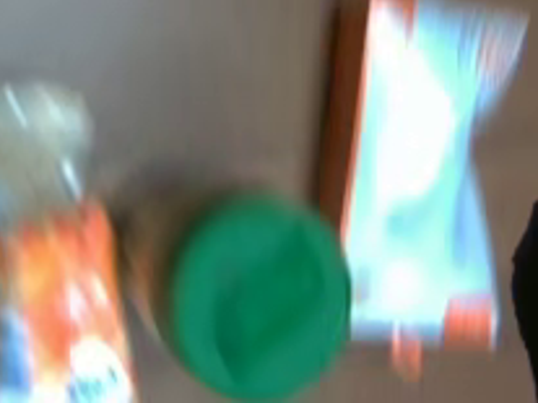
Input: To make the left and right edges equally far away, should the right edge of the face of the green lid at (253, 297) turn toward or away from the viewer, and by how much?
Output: turn it 25 deg toward the viewer
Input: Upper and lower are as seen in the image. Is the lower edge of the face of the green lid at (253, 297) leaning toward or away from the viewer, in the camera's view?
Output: away from the viewer
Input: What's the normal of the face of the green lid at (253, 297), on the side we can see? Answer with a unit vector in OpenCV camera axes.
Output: [0.43, 0.15, -0.89]
